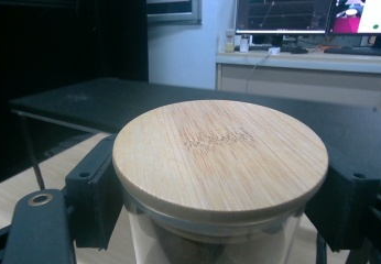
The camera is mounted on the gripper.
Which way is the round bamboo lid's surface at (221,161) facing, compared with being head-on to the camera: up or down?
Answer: up
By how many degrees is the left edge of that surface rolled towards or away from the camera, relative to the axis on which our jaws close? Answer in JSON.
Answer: {"direction": "none", "degrees": 0}
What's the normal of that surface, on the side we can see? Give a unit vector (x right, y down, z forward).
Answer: [0.02, -0.86, -0.50]
